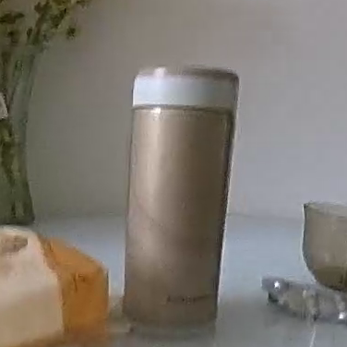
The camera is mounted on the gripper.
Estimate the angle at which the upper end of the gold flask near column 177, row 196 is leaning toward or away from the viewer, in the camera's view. toward by 7°
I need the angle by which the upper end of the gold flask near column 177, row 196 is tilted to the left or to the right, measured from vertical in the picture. right by 3°
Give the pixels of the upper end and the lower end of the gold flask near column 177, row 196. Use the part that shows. column 186, row 66 and column 170, row 330
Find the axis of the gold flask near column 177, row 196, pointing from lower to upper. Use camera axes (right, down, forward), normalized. (0.04, -1.00, -0.08)
